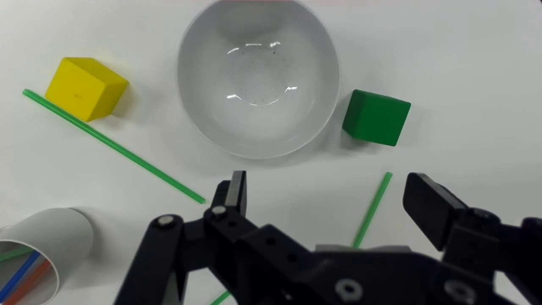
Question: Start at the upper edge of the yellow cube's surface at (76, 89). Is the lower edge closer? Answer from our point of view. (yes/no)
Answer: no

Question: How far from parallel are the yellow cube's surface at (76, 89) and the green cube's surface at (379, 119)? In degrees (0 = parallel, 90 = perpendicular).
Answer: 4 degrees

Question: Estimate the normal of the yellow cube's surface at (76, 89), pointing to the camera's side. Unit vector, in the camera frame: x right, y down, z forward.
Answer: x=0.03, y=0.37, z=-0.93

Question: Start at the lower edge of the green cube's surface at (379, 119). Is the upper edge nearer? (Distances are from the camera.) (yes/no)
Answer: yes

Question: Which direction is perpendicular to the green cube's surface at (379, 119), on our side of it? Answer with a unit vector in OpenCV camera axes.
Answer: x=-0.04, y=0.35, z=-0.93

